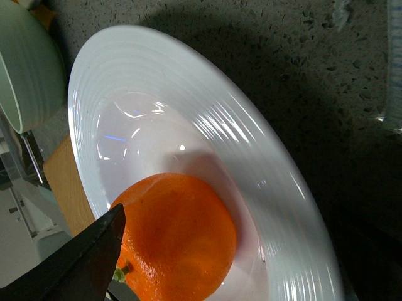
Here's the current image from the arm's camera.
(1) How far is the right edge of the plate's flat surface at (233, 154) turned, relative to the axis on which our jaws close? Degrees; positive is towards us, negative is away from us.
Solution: 47
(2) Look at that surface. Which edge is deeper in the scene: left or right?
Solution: left
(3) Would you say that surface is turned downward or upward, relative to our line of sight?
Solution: down
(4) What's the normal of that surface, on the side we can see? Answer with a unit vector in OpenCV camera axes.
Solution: (-0.73, 0.35, -0.58)
